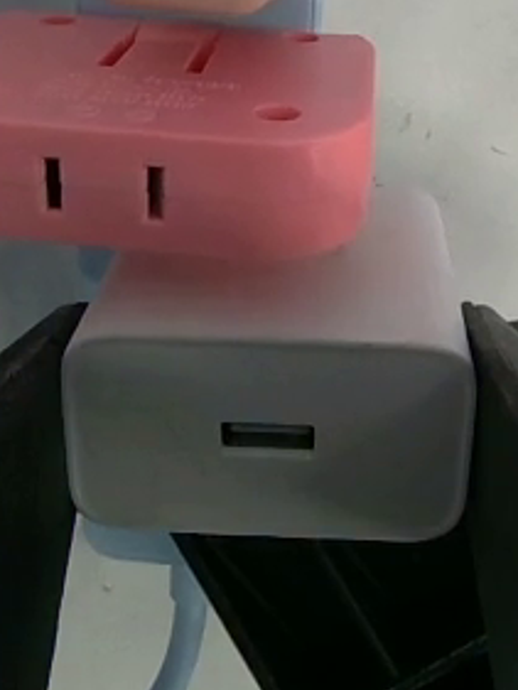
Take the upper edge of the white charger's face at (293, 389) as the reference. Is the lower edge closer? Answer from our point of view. Nope.
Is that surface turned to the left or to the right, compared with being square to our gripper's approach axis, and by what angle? Left by 3 deg.
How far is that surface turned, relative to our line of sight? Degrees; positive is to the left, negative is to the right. 5
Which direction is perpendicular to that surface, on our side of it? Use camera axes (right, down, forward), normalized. x=-0.10, y=0.51, z=-0.85
